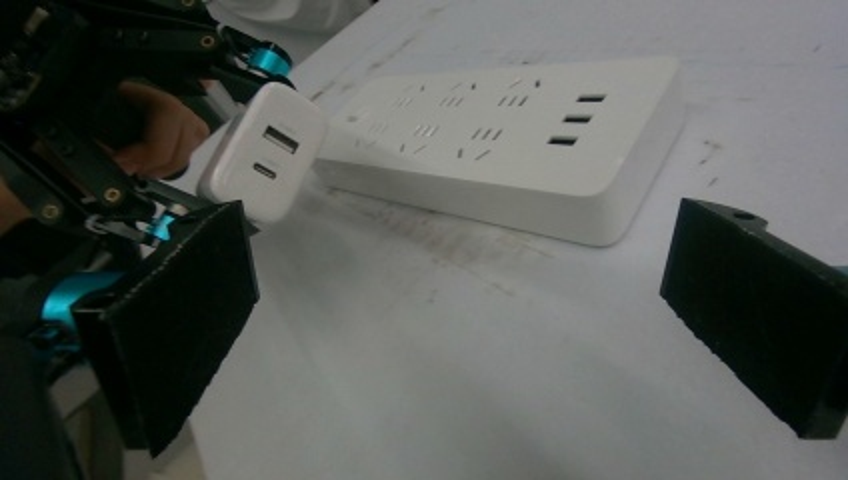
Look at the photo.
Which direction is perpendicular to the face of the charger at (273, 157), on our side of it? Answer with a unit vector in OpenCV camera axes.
[0.53, -0.01, -0.85]
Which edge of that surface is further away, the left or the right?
The right edge
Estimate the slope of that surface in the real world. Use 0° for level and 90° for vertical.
72 degrees
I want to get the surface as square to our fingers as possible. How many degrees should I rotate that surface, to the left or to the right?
Turn it to the left by 33 degrees
